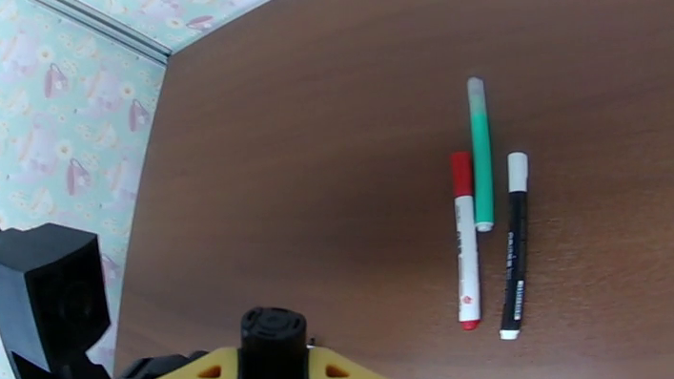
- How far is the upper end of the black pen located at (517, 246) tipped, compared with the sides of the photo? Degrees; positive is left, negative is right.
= -2
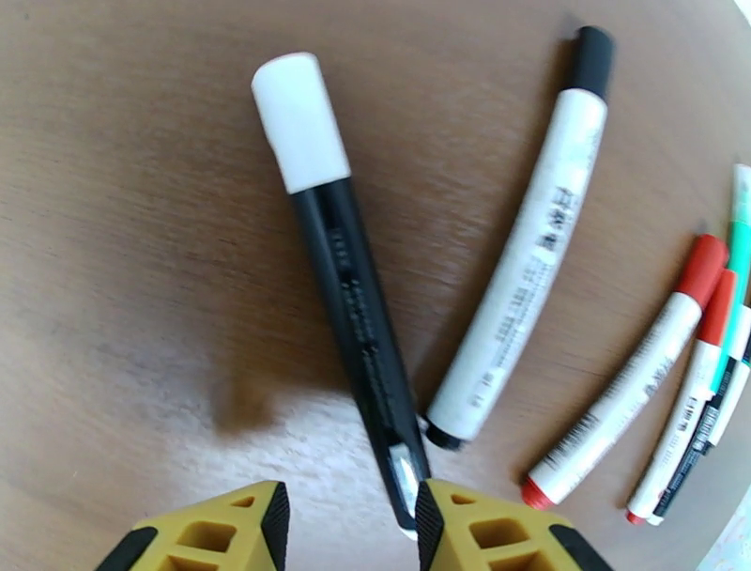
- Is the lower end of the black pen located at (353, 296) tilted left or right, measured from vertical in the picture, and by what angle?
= 16° right
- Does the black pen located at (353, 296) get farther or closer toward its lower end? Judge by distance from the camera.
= farther
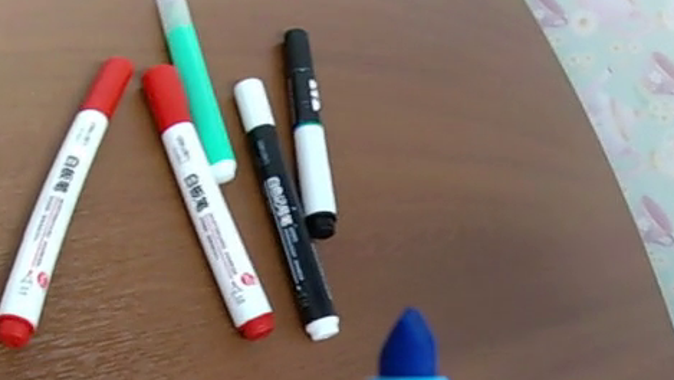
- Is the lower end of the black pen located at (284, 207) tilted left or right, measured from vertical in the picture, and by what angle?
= 18° right
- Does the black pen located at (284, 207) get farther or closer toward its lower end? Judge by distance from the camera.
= closer
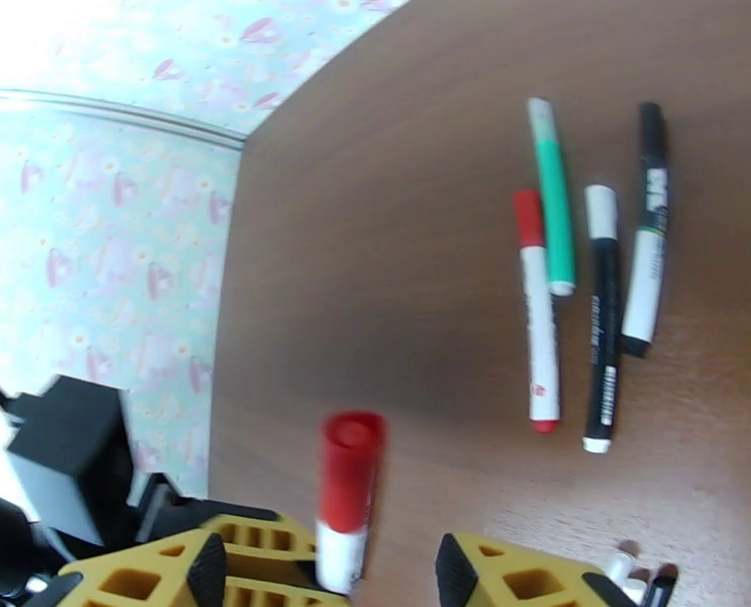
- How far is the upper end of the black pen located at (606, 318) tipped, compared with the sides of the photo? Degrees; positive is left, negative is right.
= 0
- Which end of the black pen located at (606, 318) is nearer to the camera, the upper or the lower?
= the lower end
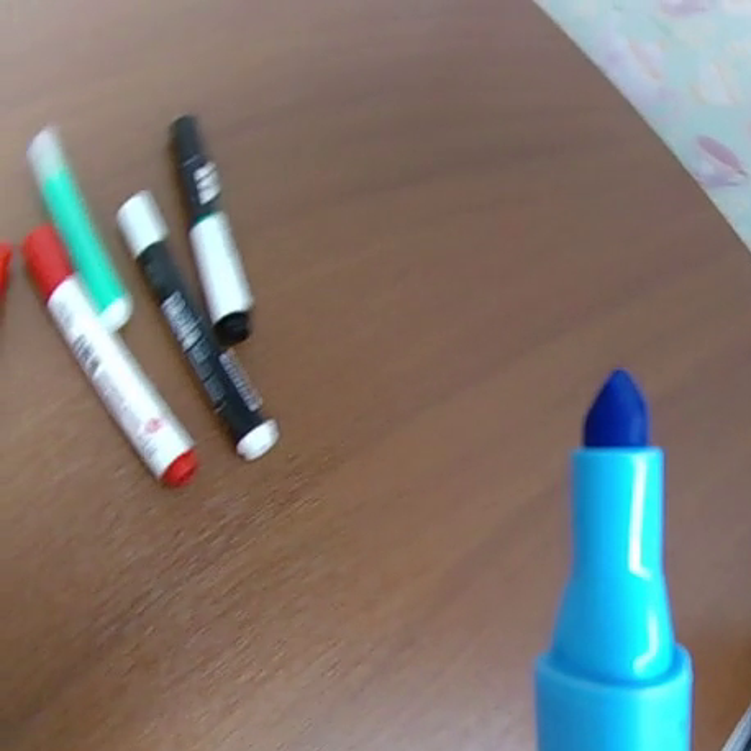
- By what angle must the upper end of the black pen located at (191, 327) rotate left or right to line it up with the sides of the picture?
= turn it 30° right
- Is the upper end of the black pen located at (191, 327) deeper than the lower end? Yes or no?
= yes
